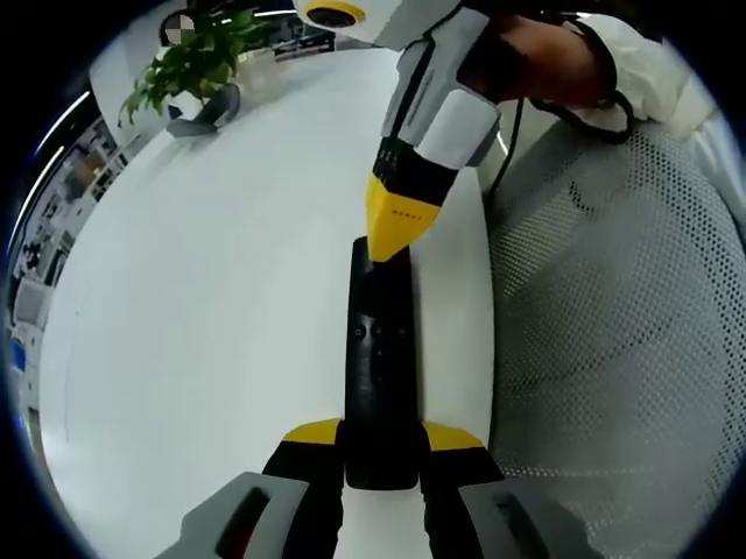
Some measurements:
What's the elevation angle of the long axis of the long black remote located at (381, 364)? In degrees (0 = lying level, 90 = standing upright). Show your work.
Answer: Ends: upper (383, 238); lower (379, 489)
Axis, lower to upper (right, down, forward): x=0.03, y=-0.89, z=0.46
Up: x=-0.06, y=-0.49, z=-0.87
Result: 2 degrees.
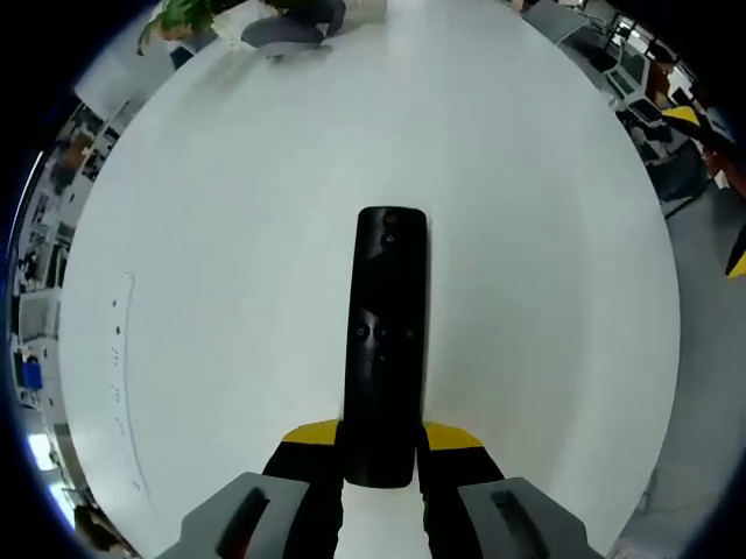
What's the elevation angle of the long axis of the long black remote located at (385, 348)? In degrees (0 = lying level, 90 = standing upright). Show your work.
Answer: Ends: upper (395, 207); lower (375, 487)
Axis, lower to upper (right, down, forward): x=0.08, y=-0.96, z=0.26
Up: x=-0.09, y=-0.22, z=-0.97
Result: 2 degrees.
